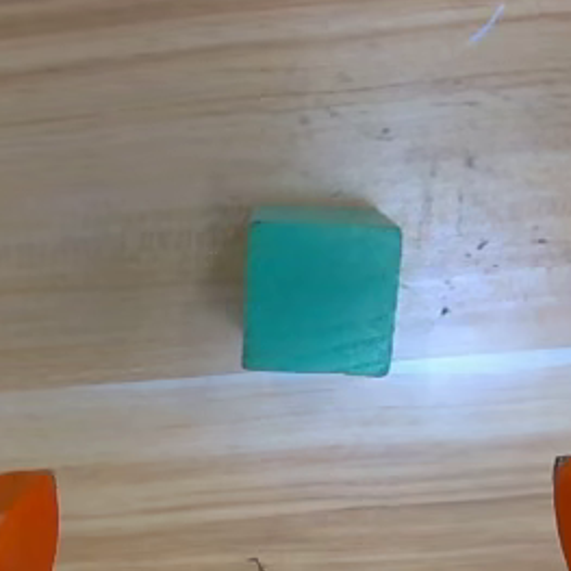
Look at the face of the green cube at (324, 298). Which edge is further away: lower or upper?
Lower.
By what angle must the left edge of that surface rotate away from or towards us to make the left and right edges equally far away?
Turn it 3° away from us.
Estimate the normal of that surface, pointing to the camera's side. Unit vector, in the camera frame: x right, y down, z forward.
x=0.00, y=0.19, z=-0.98
